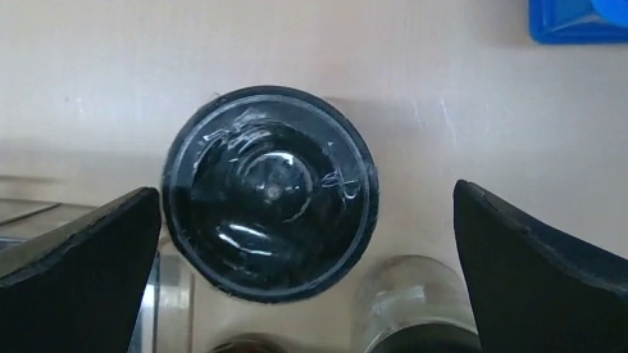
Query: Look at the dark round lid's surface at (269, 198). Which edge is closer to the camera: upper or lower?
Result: upper
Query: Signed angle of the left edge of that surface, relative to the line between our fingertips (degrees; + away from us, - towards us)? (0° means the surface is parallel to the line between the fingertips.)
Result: 2
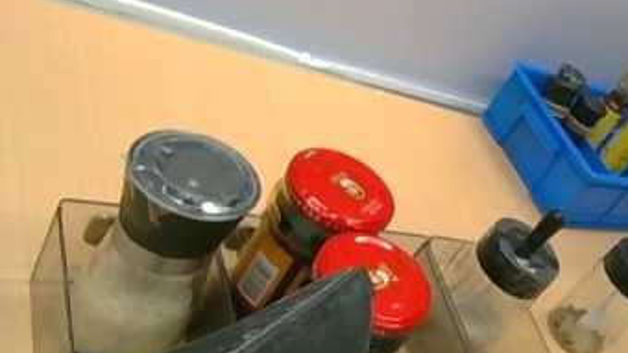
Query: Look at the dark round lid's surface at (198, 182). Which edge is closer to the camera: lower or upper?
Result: lower
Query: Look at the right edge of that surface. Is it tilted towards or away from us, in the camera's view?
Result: away
